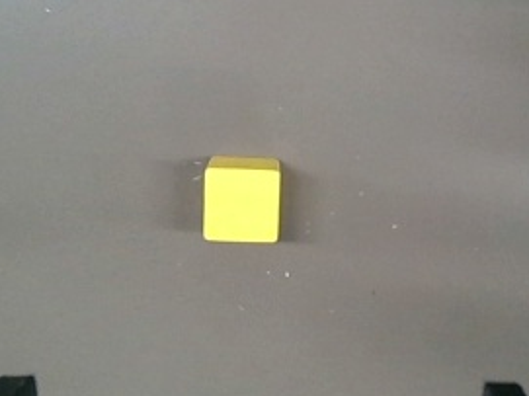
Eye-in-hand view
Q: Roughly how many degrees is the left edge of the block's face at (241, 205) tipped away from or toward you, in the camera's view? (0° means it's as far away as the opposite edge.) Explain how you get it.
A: Normal (right, down, forward): x=-0.04, y=0.21, z=-0.98
Result: away by 4 degrees
